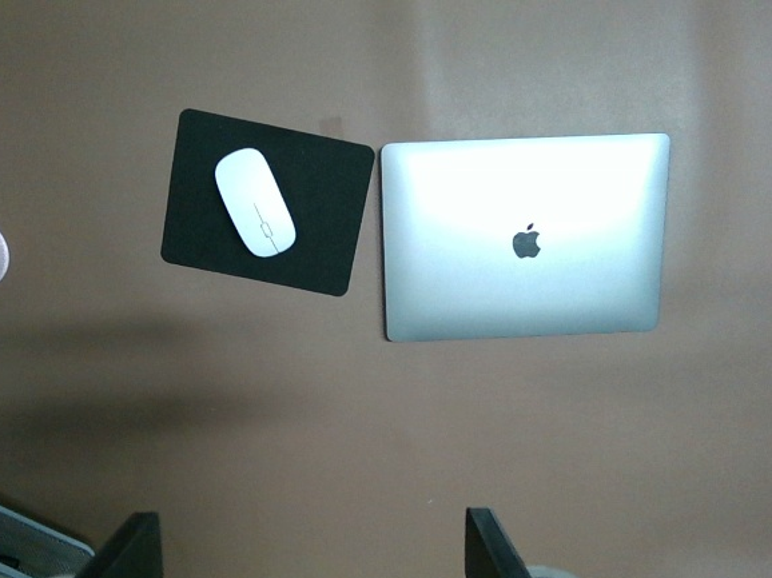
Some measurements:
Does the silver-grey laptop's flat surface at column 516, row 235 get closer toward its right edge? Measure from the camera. No.
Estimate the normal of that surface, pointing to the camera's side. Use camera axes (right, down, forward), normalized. [0.07, 0.12, -0.99]
